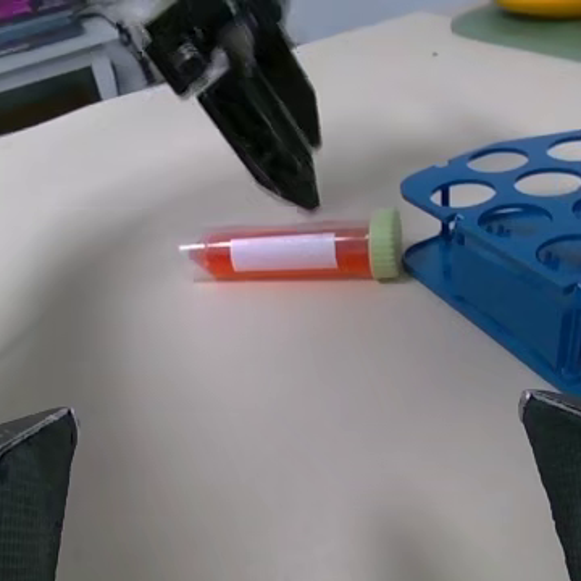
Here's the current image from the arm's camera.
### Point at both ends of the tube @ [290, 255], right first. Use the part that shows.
[402, 251] and [180, 258]

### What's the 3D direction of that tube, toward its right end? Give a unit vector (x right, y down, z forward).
(0.97, -0.01, -0.25)

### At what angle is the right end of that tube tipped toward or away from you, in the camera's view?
Toward by 15 degrees.

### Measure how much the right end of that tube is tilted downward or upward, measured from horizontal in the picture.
Up by 2 degrees.

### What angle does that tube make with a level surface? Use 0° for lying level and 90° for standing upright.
1 degree.

